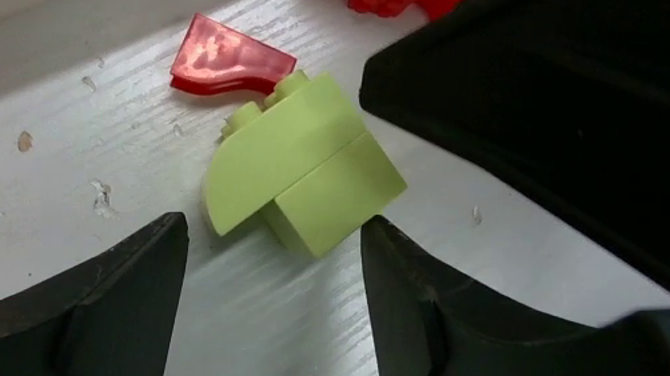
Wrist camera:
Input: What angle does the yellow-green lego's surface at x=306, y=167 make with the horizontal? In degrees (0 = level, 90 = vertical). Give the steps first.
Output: Normal (right, down, forward): x=0.26, y=-0.04, z=-0.96
Up: x=0.29, y=-0.05, z=-0.95
Result: 2°
